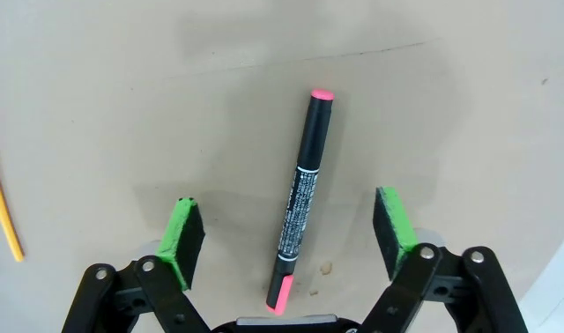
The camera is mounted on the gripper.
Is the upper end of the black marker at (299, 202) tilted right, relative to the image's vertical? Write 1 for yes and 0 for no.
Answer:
1
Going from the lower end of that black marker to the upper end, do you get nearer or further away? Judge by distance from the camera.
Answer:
Nearer.
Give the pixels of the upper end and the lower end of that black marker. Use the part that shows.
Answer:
(323, 90) and (272, 313)
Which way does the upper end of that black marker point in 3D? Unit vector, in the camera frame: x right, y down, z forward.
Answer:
(0.16, -0.88, -0.46)
